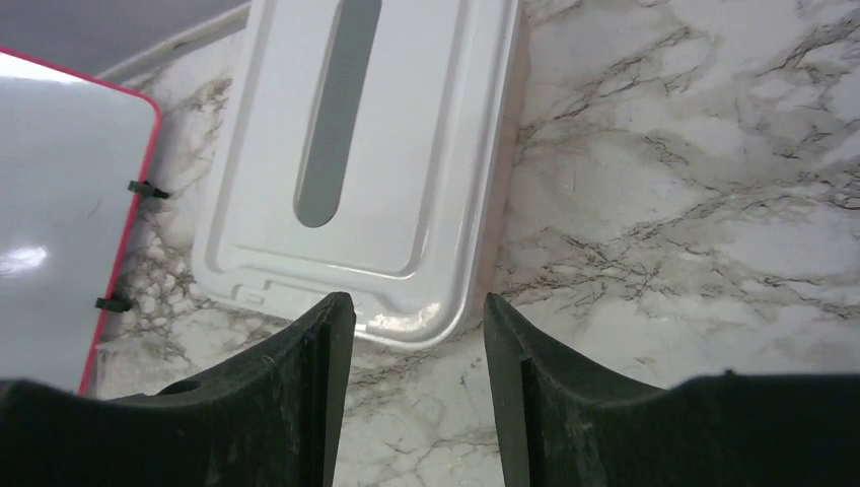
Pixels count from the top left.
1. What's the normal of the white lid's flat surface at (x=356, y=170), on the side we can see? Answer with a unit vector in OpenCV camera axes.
(-0.39, -0.15, -0.91)
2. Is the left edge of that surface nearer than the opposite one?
no
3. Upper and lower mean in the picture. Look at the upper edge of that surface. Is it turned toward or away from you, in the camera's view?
away
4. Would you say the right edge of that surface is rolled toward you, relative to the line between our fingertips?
yes
